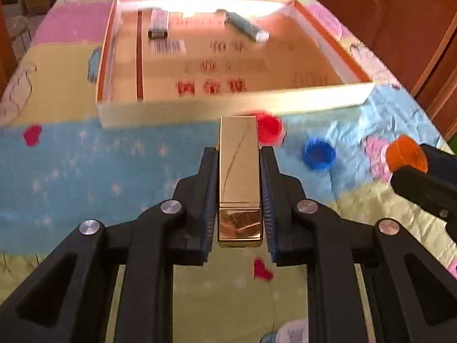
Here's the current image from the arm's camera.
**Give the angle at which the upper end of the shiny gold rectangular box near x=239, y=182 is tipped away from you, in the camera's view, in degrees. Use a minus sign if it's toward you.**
19

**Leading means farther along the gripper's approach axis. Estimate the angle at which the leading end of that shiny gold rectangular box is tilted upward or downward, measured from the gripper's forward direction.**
36° upward.

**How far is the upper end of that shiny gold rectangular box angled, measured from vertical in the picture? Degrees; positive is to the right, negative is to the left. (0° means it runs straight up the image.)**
-1

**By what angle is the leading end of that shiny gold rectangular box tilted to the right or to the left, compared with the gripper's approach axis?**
1° to the left.

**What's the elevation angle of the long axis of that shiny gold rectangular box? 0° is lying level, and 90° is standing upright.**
9°.

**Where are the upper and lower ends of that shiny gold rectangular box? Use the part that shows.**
x=238, y=116 and x=240, y=247

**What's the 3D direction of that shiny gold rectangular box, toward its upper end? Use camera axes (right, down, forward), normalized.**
[0.00, -0.94, 0.34]

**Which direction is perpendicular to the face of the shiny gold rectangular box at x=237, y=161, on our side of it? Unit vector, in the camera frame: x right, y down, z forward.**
[-0.03, -0.40, -0.92]

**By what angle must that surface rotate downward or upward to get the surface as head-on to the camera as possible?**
Turn it 26° downward.

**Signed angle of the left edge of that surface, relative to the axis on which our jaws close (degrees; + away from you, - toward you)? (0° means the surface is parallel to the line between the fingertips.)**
0

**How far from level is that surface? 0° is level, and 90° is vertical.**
13°.

